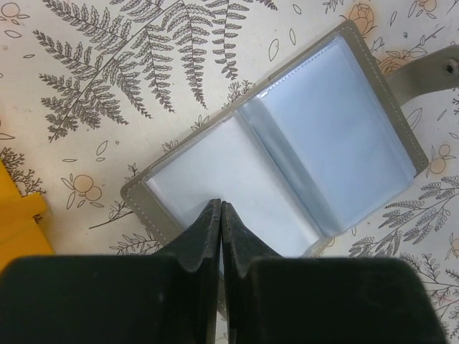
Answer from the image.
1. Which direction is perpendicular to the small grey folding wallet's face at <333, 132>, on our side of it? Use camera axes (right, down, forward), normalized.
[0.10, 0.11, -0.99]
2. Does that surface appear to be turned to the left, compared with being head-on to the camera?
No.
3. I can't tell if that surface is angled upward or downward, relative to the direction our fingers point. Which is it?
Up.
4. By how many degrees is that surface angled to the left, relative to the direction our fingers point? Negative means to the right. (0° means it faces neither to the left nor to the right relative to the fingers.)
-6
